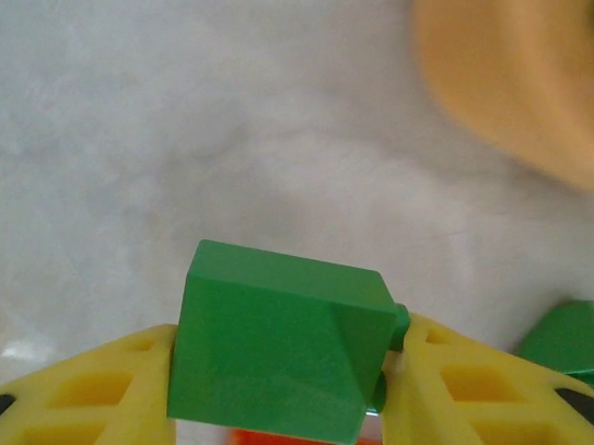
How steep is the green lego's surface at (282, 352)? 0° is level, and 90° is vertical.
12 degrees
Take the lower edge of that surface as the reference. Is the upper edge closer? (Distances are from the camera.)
yes
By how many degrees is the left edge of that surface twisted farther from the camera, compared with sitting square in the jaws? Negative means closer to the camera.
-1
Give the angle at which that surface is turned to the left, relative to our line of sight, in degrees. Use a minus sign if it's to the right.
-3
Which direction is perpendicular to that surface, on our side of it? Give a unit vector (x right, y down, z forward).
x=0.07, y=0.34, z=-0.94
